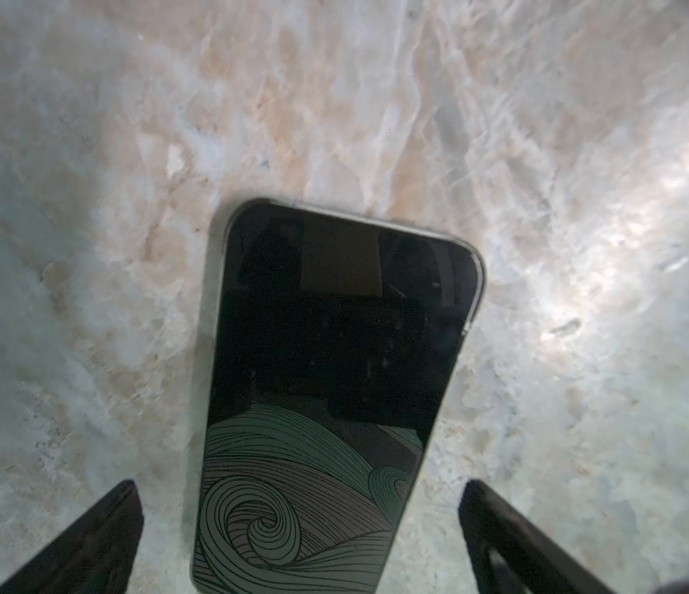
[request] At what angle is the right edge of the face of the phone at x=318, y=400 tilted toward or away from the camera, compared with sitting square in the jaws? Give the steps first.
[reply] Normal (right, down, forward): [0.03, 0.30, -0.95]
Line between the fingertips: [0.99, 0.00, 0.15]
Result: Toward the camera by 7 degrees.
